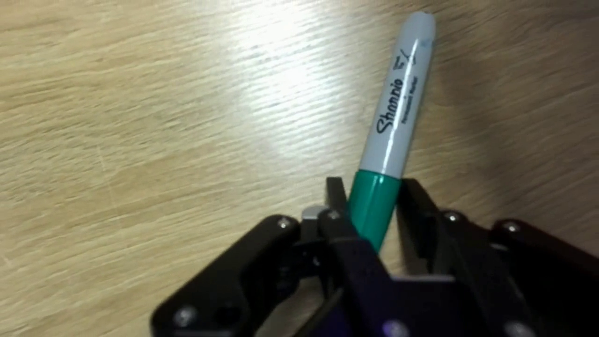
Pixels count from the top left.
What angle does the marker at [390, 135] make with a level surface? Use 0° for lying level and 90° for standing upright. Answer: 5 deg
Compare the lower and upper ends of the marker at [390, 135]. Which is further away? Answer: upper
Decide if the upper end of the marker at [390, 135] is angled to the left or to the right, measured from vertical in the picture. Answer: right
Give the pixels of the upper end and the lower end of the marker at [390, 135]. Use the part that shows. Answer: [422, 12] and [361, 245]
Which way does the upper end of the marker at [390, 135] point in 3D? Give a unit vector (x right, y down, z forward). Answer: (0.29, -0.93, 0.21)
